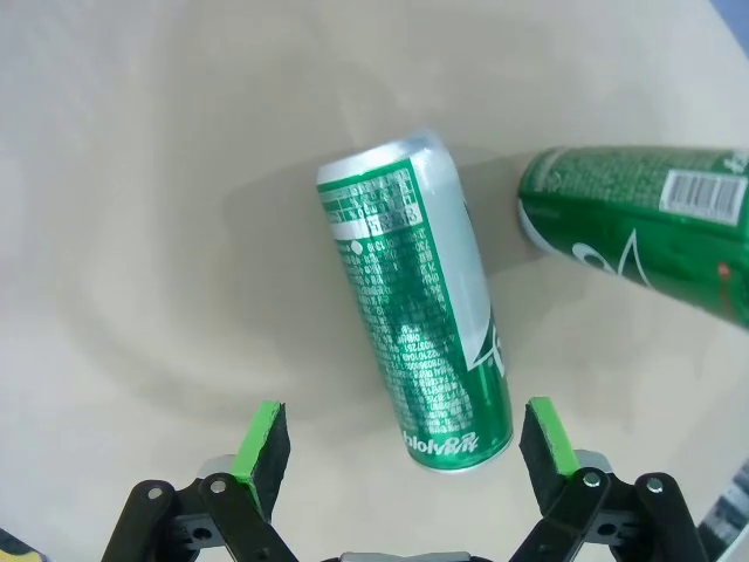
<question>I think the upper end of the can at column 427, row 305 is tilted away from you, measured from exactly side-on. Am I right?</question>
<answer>No</answer>
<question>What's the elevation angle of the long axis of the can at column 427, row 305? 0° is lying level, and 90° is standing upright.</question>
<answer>1 degree</answer>
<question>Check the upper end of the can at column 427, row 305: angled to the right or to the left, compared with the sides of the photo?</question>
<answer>Left</answer>
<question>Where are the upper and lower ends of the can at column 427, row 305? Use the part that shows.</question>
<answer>column 379, row 144 and column 471, row 466</answer>
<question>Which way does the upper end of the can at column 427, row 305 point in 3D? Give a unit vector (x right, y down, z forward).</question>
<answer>(-0.30, -0.91, -0.29)</answer>
